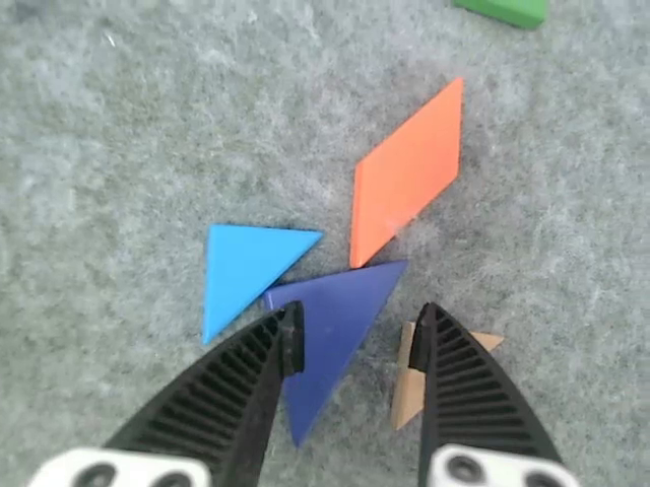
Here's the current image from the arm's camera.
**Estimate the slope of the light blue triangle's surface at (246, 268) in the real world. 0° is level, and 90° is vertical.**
2 degrees.

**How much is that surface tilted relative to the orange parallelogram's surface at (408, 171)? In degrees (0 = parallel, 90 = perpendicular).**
3 degrees.

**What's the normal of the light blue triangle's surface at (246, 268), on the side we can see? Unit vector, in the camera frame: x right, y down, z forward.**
(0.24, -0.01, -0.97)

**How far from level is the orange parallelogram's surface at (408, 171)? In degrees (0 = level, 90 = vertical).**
2 degrees.

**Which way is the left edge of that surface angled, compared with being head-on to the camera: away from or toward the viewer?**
Toward the viewer.

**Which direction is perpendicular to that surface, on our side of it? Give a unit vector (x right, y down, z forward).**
(0.21, -0.05, -0.98)

